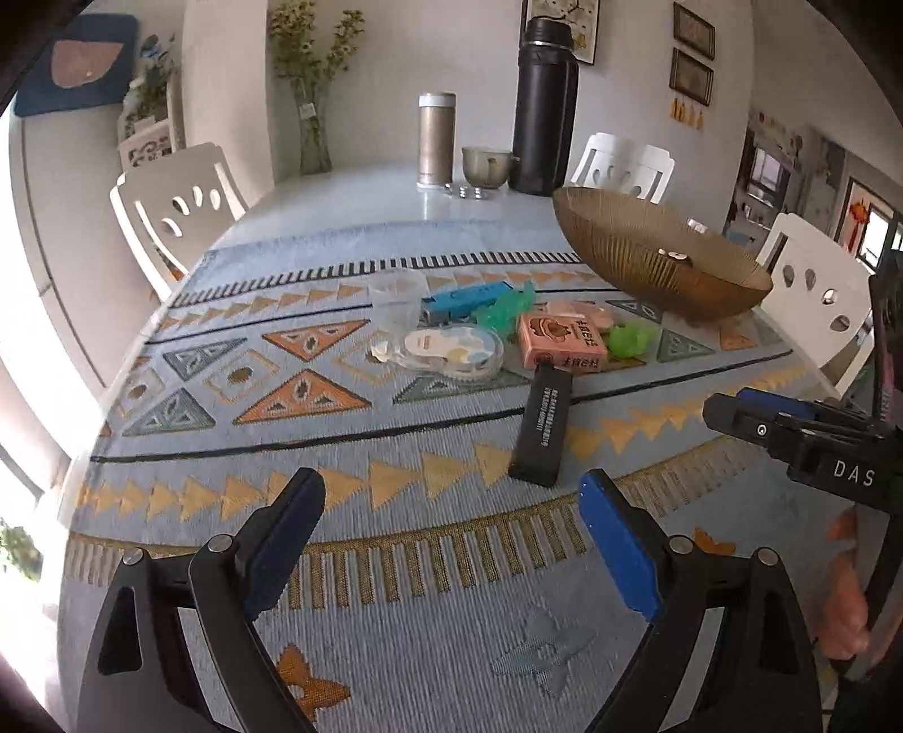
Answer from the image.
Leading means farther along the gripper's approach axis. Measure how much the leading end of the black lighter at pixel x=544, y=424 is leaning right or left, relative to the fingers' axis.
23 degrees right
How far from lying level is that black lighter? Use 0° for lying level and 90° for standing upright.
0 degrees
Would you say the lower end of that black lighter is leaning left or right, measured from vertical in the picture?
left
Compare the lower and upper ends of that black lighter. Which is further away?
upper
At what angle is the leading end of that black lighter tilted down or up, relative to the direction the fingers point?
28 degrees up
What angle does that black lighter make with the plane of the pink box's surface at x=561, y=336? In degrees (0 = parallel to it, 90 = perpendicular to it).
0 degrees
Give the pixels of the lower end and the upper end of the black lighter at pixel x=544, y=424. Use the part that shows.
x=529, y=484 and x=557, y=363
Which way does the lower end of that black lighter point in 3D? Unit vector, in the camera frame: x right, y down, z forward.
x=-0.35, y=0.62, z=-0.71
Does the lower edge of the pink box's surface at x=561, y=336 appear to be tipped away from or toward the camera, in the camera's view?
toward
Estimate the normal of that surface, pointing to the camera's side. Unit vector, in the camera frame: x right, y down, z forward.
x=0.04, y=-0.74, z=-0.67
